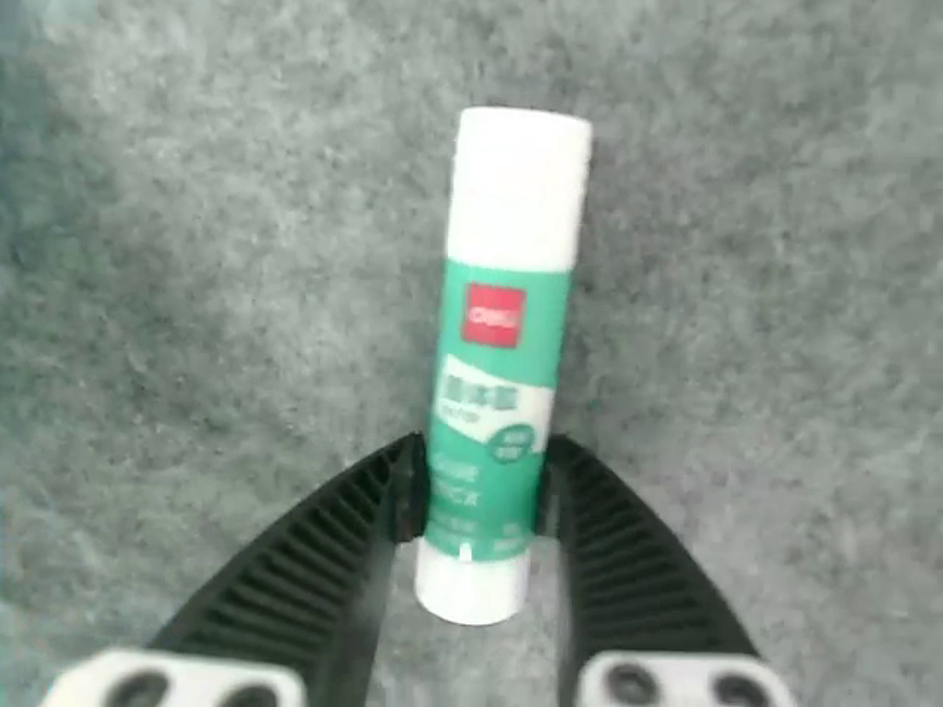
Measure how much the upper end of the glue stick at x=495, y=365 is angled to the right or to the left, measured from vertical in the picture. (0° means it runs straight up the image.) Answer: right by 8 degrees
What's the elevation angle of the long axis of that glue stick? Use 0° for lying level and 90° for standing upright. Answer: 3 degrees
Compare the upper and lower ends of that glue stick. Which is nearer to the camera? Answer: upper
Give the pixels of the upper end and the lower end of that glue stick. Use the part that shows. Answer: x=530, y=110 and x=460, y=623
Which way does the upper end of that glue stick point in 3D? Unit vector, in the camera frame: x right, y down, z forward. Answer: (0.13, -0.98, -0.16)
